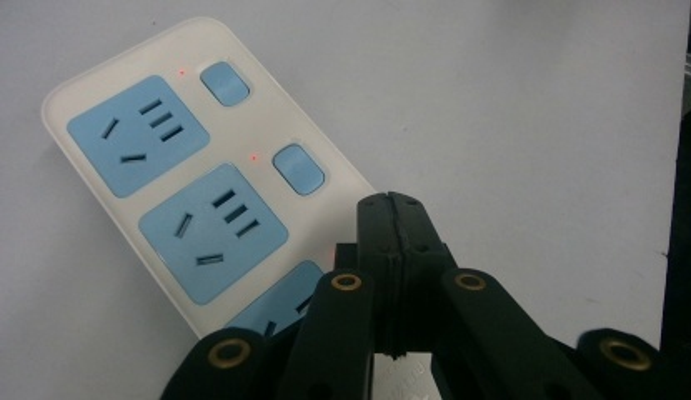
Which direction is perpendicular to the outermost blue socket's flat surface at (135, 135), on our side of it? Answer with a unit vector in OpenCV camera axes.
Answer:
x=0.10, y=-0.32, z=-0.94
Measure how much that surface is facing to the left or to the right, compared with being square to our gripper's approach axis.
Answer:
to the right by 9 degrees
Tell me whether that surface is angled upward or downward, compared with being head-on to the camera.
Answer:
upward
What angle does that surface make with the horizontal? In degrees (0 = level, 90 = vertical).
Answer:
0 degrees
